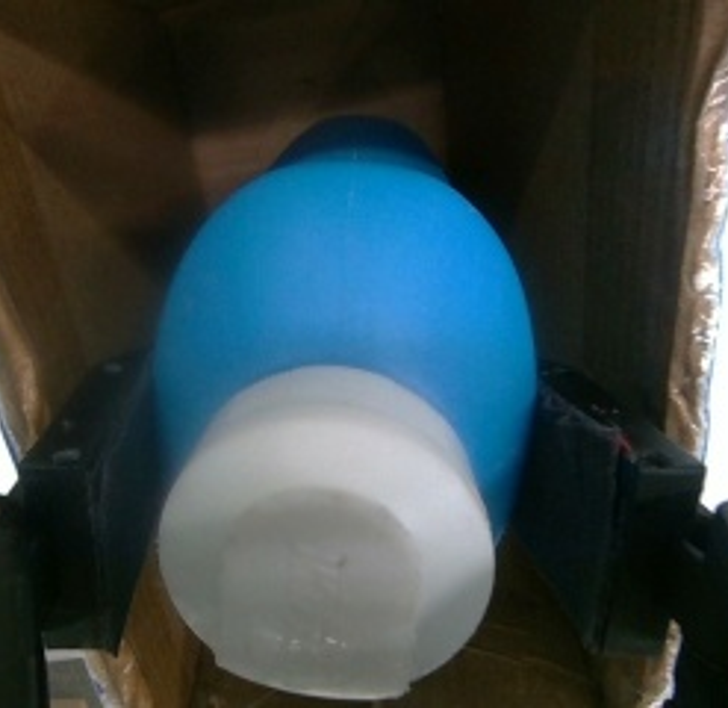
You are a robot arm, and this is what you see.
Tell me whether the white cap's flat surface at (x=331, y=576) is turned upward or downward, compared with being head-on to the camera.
downward
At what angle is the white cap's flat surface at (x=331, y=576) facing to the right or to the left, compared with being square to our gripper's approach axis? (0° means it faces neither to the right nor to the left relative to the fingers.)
to the left by 7°
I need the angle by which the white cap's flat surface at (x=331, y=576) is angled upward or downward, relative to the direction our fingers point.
downward by 1°
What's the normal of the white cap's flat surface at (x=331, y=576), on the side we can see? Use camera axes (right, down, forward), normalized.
(0.02, 0.32, -0.95)
